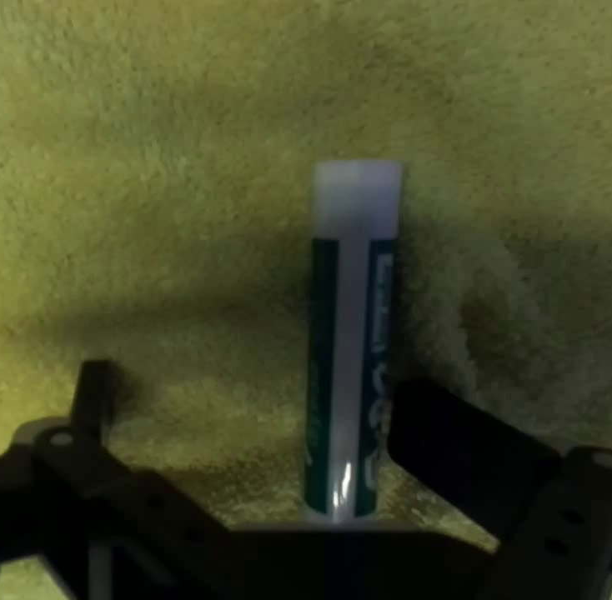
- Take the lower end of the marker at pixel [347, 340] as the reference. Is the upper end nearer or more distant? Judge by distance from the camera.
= nearer
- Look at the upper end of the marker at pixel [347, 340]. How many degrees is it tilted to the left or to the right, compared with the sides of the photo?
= to the right by 3 degrees
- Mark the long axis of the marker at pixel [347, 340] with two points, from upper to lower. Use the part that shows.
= [355, 160] and [339, 525]
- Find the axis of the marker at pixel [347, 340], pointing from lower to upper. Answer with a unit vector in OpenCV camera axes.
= x=0.03, y=-0.99, z=-0.13
